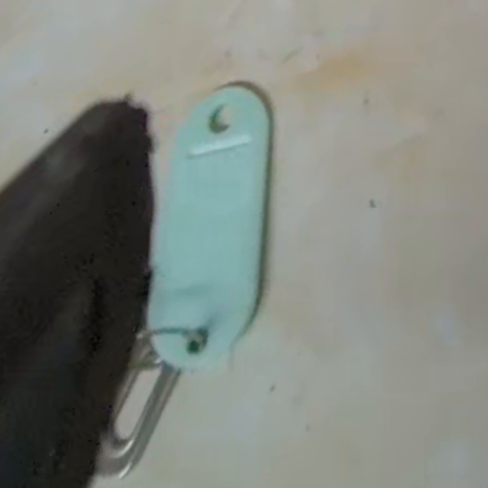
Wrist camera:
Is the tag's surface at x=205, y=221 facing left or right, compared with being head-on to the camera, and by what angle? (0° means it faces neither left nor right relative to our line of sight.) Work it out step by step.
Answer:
Normal (right, down, forward): (-0.49, -0.27, -0.83)
Result: left by 32 degrees
